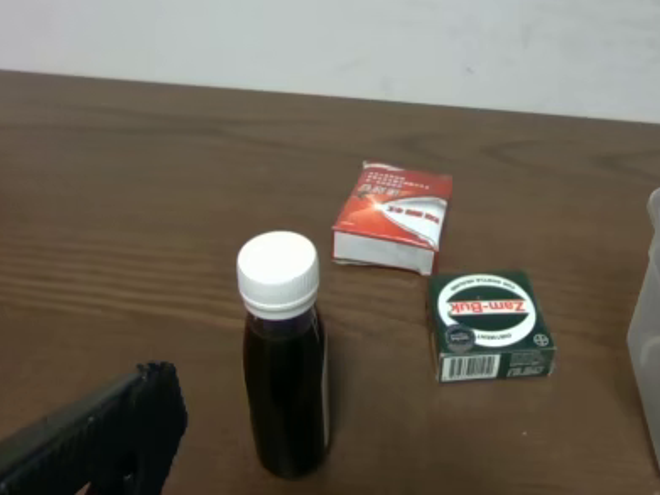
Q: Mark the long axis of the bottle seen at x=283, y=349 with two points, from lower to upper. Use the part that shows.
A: x=295, y=477 and x=272, y=232
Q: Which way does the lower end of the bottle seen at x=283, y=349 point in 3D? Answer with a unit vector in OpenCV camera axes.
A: [0.04, 0.86, 0.51]
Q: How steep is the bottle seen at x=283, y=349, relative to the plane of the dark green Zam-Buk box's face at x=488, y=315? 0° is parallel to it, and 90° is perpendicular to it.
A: 80 degrees
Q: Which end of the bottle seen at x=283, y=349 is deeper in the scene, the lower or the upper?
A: lower
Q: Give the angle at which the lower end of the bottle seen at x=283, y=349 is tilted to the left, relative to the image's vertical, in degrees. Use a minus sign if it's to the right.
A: -5
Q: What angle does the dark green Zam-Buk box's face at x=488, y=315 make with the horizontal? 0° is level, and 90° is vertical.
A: 3 degrees
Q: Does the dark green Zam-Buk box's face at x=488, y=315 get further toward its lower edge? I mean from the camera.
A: no
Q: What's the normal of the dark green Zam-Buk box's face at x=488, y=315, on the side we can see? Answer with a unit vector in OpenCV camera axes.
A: [-0.05, -0.76, -0.65]
